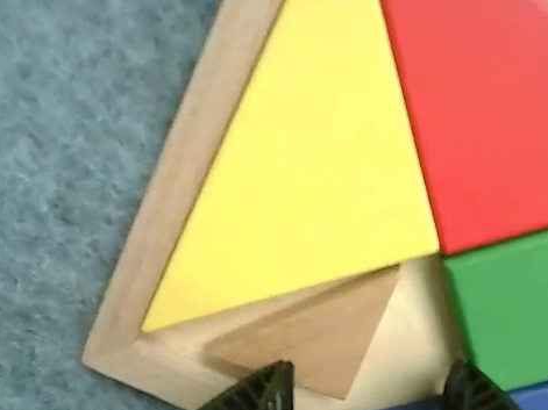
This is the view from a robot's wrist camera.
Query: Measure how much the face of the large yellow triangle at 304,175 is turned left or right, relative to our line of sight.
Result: Left by 3 degrees.
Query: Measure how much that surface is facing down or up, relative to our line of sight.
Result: Down by 11 degrees.
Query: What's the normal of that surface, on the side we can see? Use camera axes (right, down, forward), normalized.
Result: [-0.11, 0.24, -0.96]
